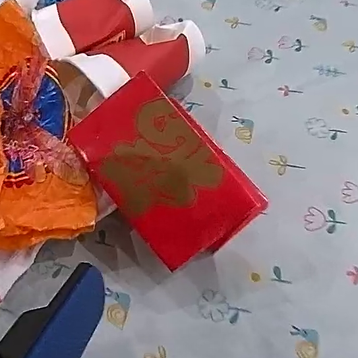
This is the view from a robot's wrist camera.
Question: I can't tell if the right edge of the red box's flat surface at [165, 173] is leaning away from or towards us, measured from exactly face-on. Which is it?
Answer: towards

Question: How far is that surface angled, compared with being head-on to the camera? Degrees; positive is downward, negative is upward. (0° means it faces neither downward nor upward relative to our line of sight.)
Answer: -5

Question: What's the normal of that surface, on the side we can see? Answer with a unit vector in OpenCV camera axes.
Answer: [-0.25, -0.07, -0.96]

